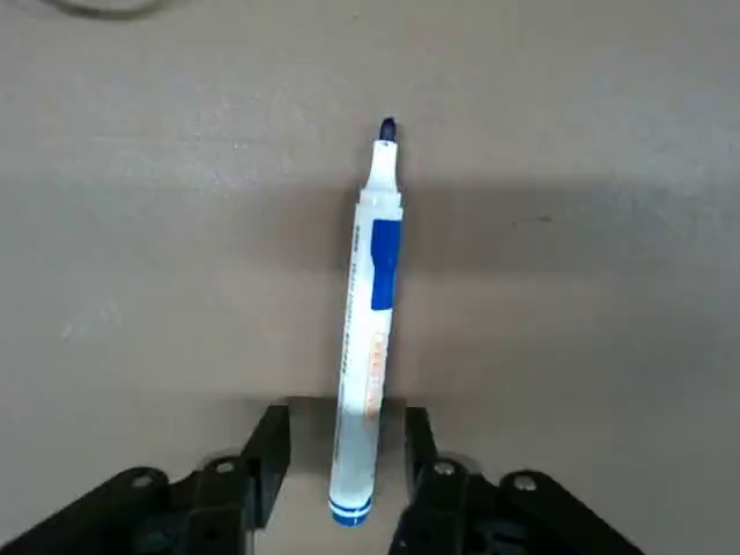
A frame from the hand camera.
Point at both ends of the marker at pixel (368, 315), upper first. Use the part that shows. (385, 117) and (350, 525)
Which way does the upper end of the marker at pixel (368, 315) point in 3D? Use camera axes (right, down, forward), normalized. x=0.08, y=-0.99, z=-0.13
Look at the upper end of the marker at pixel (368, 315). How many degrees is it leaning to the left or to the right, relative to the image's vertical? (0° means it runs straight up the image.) right by 5 degrees
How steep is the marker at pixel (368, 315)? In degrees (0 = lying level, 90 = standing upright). 2 degrees
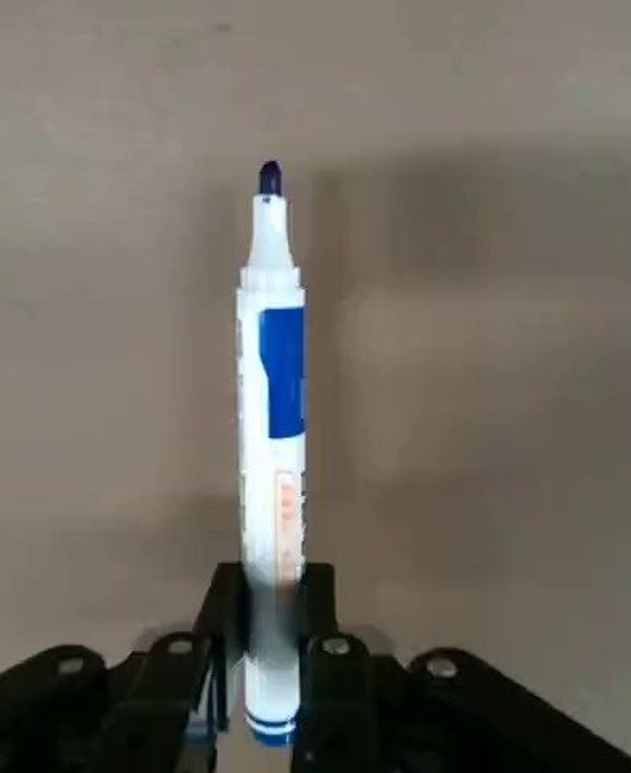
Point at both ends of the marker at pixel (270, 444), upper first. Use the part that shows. (269, 161) and (272, 745)
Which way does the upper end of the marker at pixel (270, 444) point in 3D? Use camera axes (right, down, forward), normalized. x=0.01, y=-0.98, z=-0.20
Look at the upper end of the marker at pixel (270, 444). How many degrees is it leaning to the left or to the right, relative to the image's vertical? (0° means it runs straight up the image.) 0 degrees
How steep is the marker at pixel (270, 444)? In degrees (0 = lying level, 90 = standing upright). 5 degrees
